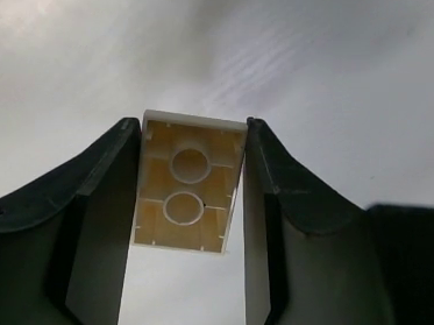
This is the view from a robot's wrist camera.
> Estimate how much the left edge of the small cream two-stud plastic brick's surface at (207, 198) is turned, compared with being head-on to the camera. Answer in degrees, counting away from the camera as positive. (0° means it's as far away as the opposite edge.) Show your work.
Normal (right, down, forward): [0.04, 0.37, -0.93]
Result: -1
